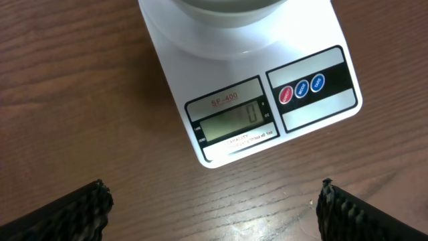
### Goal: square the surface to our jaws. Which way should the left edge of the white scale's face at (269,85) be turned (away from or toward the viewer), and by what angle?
turn it 1° away from the viewer

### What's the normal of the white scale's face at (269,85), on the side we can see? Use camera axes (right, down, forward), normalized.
x=0.01, y=0.08, z=-1.00

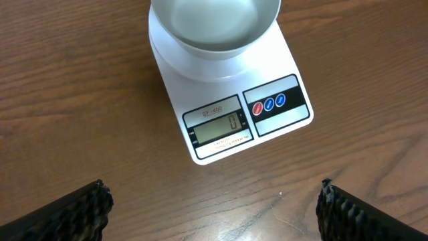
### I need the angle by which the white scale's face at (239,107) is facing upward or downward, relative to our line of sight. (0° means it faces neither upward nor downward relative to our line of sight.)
6° up

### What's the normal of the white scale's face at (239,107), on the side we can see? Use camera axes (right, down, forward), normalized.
x=0.07, y=-0.05, z=-1.00

